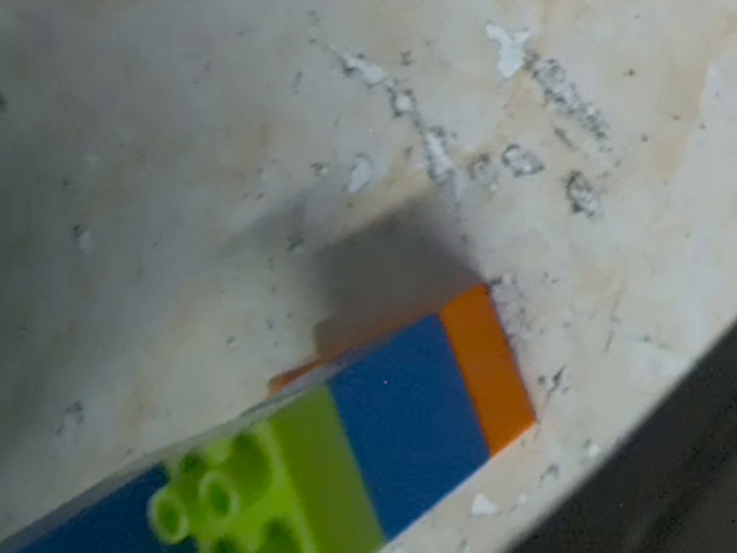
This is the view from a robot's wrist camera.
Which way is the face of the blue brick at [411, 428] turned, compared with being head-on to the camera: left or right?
Right.
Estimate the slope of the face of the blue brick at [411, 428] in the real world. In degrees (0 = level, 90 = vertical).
73°.
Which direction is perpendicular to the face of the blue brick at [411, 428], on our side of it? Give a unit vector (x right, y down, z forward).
(0.64, -0.27, -0.72)
